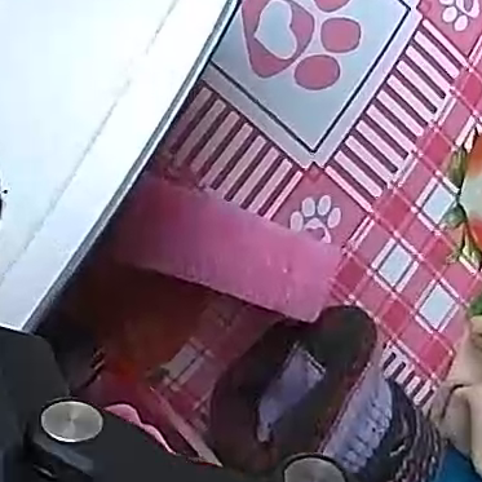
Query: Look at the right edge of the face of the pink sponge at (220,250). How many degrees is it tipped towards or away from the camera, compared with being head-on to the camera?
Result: Away from the camera by 16°.
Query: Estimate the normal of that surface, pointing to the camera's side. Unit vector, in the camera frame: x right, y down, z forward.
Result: (0.29, 0.11, -0.95)
